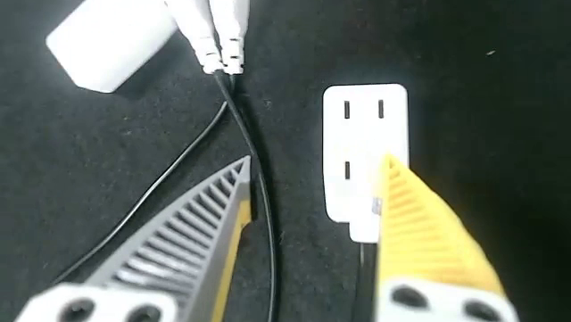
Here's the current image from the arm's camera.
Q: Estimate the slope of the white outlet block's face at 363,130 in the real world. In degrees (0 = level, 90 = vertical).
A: 1 degree.
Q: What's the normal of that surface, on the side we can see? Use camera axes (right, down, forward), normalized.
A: (-0.19, 0.03, -0.98)
